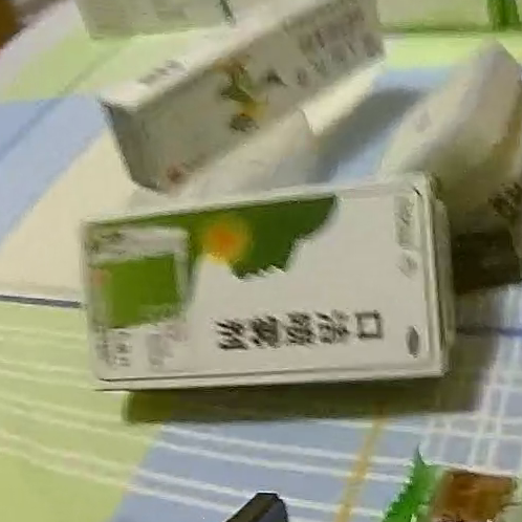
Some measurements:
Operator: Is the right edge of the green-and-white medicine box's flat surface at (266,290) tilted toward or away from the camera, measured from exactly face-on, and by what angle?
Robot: 21° toward
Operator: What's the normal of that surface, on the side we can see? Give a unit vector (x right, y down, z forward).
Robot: x=-0.36, y=-0.02, z=-0.93
